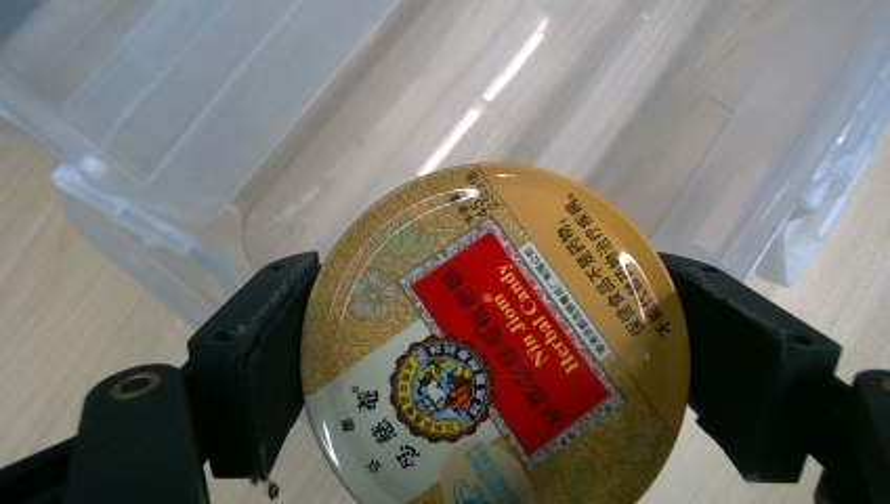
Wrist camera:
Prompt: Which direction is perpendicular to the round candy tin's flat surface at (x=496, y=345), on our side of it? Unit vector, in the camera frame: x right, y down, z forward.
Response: (-0.02, -0.12, -0.99)

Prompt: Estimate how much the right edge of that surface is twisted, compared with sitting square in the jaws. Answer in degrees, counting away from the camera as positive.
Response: -1

